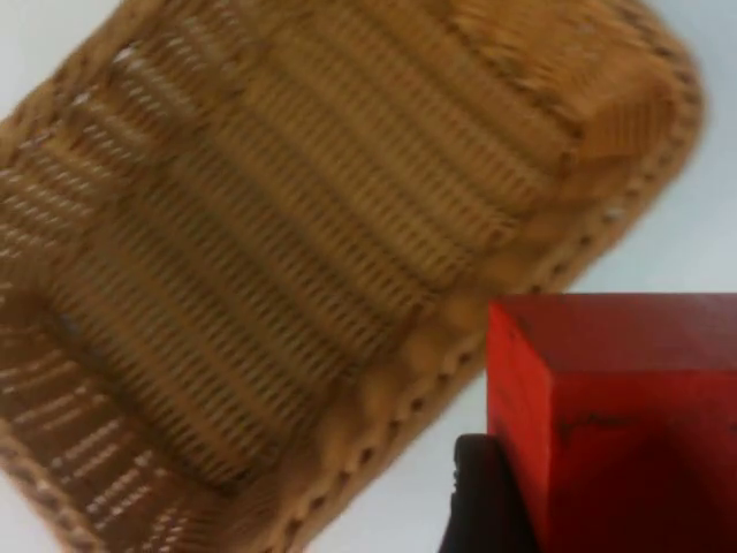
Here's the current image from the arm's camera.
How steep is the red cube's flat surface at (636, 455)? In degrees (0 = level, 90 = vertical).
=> 20°
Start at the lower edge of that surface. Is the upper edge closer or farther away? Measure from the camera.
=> closer
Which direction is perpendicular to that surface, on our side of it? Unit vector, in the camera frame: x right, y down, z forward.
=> (-0.02, 0.22, -0.98)
